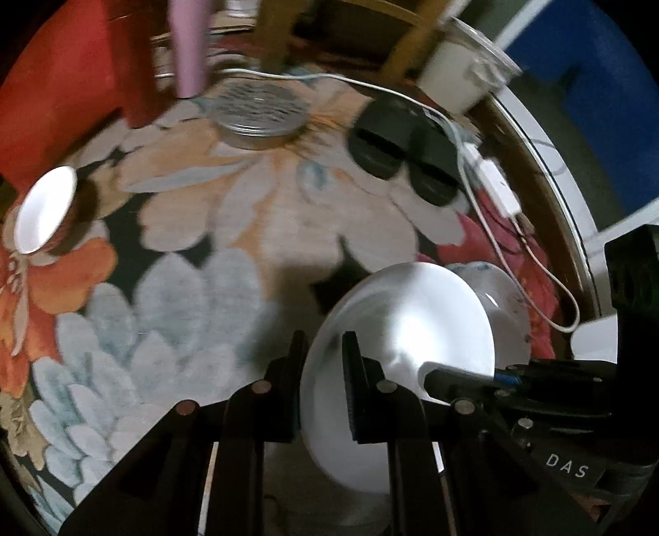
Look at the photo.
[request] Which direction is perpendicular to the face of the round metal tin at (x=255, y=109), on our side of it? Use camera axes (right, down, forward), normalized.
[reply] (0.30, -0.33, -0.90)
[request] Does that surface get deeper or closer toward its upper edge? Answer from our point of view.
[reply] deeper
